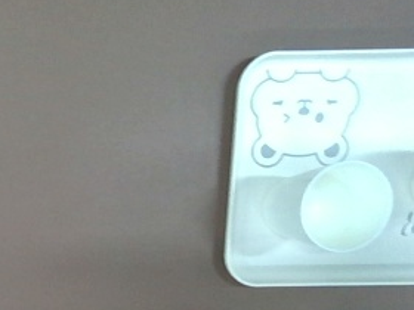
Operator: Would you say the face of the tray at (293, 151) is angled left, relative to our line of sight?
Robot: No.
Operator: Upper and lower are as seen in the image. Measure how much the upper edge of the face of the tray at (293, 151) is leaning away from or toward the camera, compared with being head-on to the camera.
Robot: Away from the camera by 4°.
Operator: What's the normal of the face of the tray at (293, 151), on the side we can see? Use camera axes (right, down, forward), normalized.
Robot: [0.41, -0.07, -0.91]
